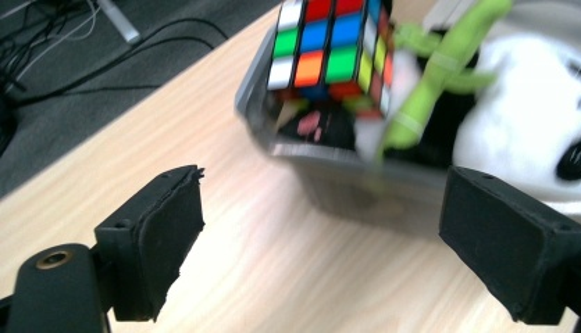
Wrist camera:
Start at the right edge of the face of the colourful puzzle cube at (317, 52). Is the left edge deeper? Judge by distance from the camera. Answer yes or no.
Yes
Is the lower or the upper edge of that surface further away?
Upper
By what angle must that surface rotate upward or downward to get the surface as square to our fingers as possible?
Turn it down by 33°
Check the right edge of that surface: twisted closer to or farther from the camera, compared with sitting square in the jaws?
Closer
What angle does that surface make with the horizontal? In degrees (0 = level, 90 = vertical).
23°
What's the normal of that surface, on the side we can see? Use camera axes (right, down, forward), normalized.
x=-0.46, y=-0.23, z=-0.86
